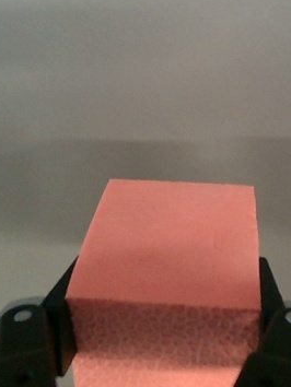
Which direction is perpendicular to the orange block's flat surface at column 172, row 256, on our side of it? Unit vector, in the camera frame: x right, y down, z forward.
x=-0.04, y=-0.80, z=-0.60

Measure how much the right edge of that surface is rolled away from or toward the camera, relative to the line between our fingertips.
3° away

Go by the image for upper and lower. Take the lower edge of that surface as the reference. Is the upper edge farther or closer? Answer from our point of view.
Farther

